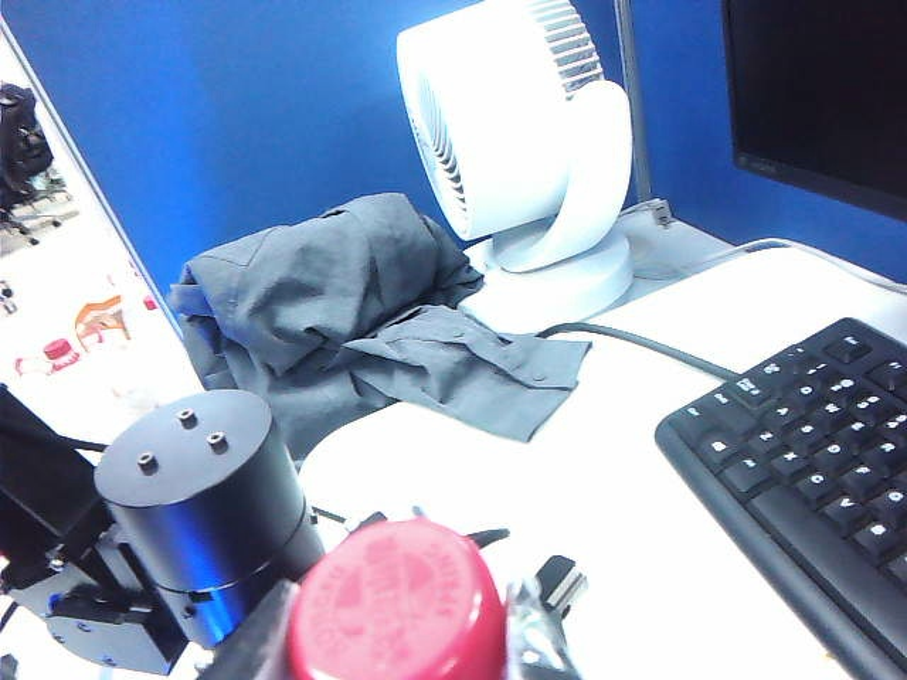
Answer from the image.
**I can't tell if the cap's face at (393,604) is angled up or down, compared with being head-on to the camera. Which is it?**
Up

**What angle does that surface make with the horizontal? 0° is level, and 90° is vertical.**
9°

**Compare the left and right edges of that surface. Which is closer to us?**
Right

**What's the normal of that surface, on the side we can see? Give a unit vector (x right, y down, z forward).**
(-0.10, -0.83, -0.54)

